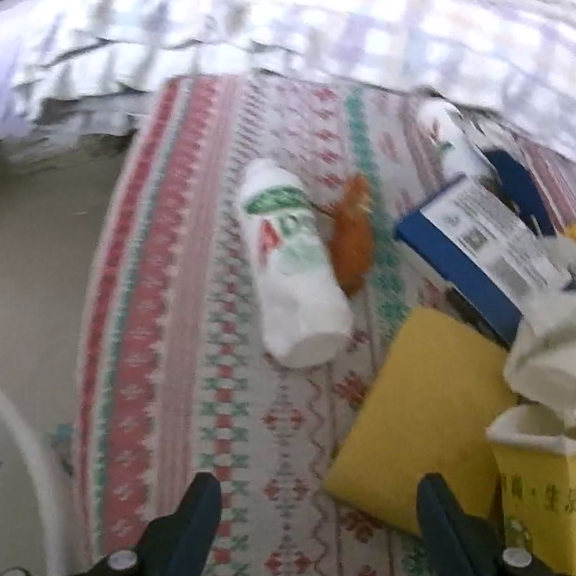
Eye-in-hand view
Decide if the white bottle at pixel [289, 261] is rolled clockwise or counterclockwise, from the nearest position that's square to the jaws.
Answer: Counterclockwise
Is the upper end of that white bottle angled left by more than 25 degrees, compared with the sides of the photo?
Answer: No
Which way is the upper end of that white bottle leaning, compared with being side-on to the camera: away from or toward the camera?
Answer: Away
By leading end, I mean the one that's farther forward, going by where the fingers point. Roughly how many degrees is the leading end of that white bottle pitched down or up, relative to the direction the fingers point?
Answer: Up by 58 degrees
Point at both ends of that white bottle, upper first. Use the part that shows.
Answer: [260, 159] and [318, 365]
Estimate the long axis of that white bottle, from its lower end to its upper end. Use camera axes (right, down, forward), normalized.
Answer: (-0.23, -0.84, 0.50)
